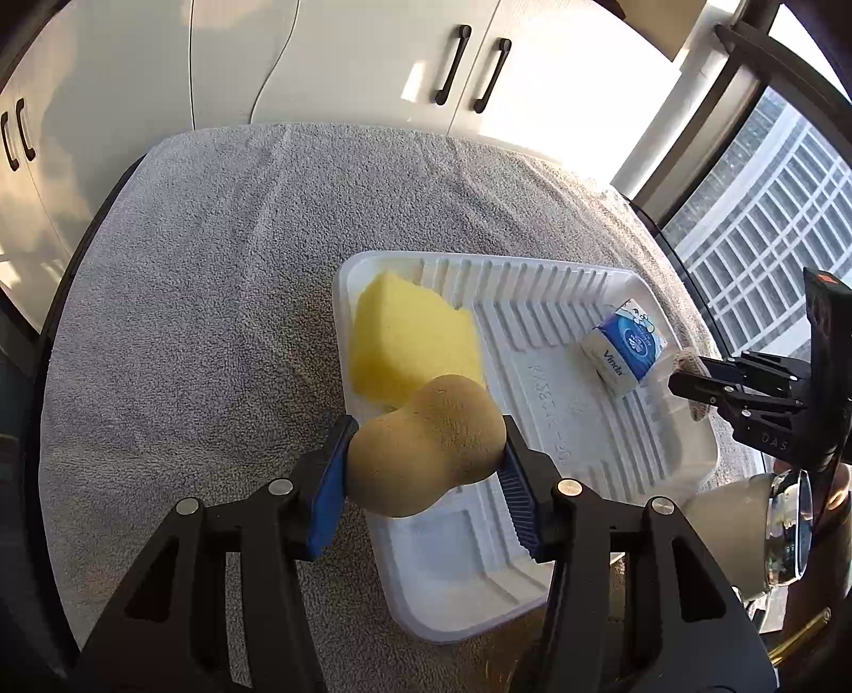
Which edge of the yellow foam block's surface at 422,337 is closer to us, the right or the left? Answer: The left edge
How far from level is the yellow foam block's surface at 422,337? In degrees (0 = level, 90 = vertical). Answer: 22 degrees
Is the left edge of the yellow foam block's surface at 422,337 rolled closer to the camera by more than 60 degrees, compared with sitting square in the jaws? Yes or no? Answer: No
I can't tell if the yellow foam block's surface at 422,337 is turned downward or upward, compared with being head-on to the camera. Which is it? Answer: Upward
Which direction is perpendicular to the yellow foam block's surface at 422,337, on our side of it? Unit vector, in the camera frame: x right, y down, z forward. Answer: x=0.60, y=-0.43, z=-0.67
